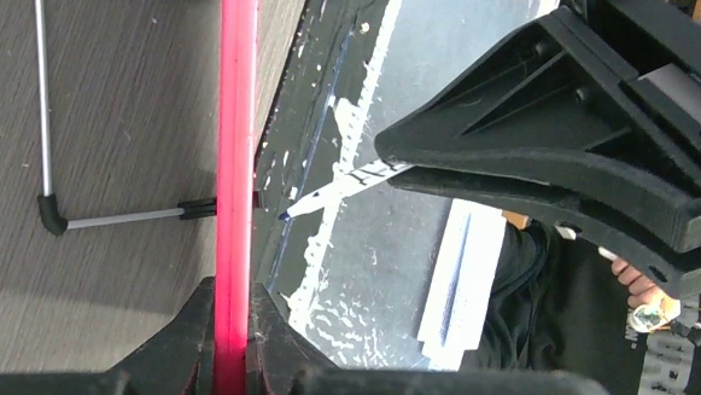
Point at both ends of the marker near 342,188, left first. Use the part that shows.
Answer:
279,217 and 408,158
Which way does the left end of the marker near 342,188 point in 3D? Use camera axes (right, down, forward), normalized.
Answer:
(-0.89, 0.40, 0.23)
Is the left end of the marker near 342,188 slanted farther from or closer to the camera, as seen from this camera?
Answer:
farther
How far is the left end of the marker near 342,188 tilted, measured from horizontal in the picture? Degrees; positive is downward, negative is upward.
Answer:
25
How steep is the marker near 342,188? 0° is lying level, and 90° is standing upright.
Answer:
54 deg
